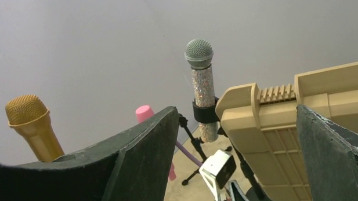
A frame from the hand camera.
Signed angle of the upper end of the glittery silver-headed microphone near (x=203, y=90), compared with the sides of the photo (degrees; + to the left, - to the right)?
7
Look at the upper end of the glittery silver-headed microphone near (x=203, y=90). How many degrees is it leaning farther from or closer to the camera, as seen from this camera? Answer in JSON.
{"direction": "closer", "degrees": 31}
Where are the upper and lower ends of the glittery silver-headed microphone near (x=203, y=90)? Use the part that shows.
(x=197, y=38) and (x=209, y=142)
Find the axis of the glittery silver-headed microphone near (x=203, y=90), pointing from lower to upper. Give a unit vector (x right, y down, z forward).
[-0.15, -0.84, -0.52]
